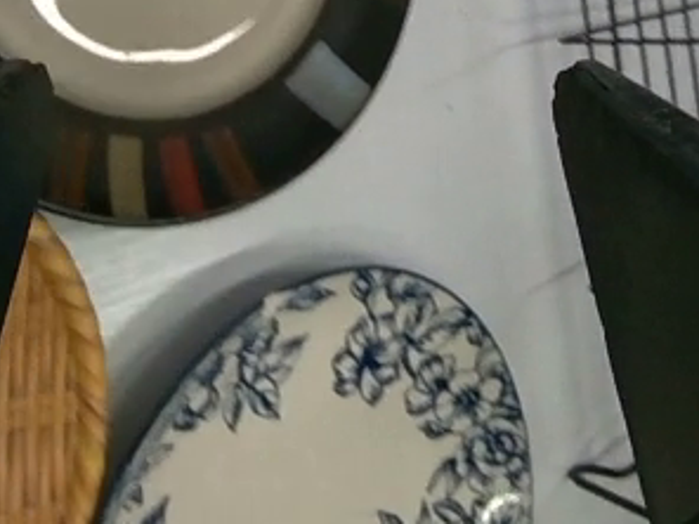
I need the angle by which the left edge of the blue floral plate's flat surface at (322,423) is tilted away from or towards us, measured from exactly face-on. Towards by 42°.
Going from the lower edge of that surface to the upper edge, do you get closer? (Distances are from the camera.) Yes.
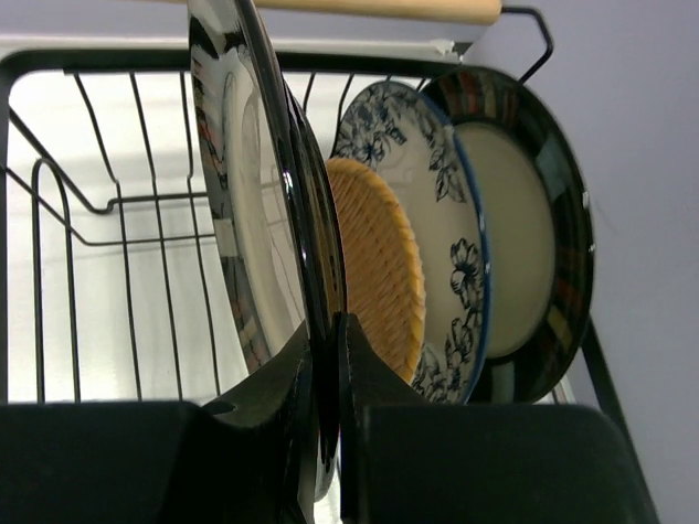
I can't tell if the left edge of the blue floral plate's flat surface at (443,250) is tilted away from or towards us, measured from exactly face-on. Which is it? Away.
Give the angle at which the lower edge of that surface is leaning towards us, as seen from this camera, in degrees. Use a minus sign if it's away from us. -3
